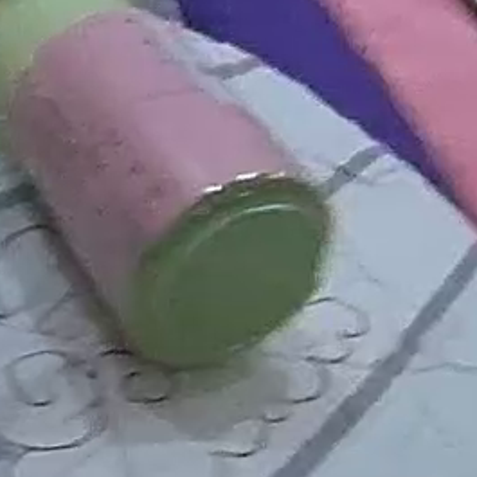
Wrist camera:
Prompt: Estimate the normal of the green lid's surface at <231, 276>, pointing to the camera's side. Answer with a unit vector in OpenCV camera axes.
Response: x=0.50, y=0.59, z=-0.63

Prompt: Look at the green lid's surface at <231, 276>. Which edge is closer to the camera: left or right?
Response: left

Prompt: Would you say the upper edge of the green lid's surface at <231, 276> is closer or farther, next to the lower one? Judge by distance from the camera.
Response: closer

